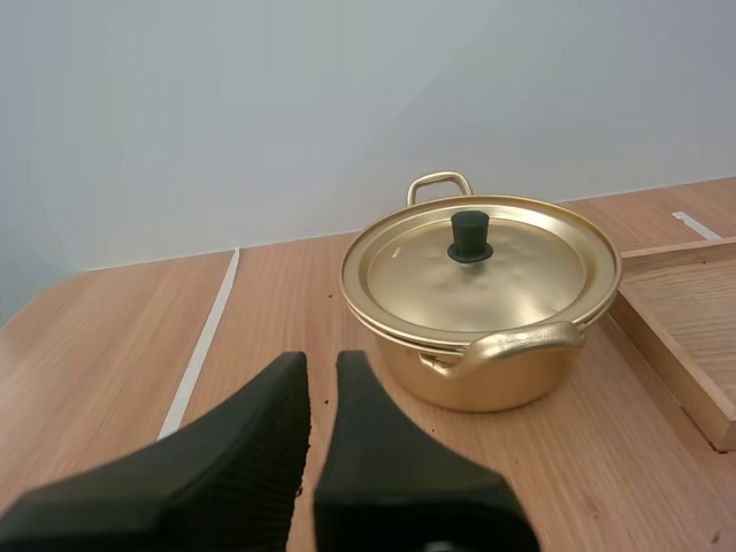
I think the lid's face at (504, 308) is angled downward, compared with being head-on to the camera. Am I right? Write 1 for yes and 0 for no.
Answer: 0
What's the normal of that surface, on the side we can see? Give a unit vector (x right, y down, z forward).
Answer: [-0.17, -0.83, -0.52]
